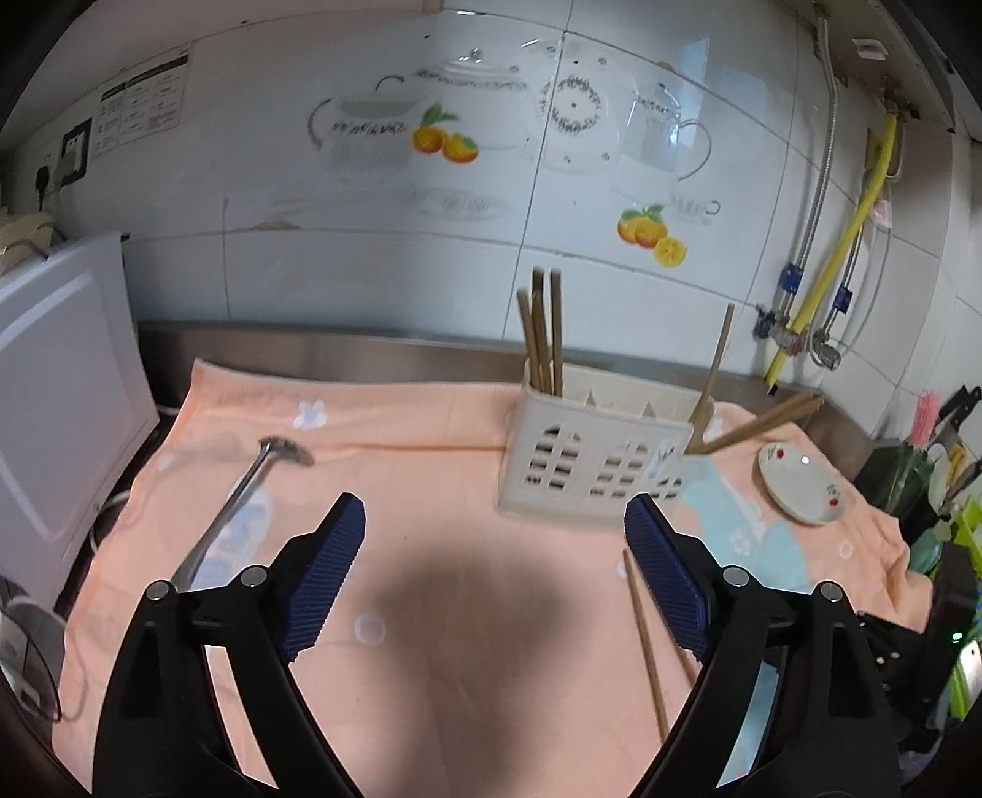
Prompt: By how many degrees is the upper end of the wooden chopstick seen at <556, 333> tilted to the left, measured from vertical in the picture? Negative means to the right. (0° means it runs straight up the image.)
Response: 1

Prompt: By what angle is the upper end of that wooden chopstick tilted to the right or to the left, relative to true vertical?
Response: 14° left

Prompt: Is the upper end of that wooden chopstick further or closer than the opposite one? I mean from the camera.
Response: Closer

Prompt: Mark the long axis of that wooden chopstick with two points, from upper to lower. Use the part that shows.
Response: <554, 269> and <557, 396>

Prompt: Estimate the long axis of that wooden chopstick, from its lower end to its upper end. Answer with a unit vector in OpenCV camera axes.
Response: x=-0.13, y=-0.68, z=-0.72

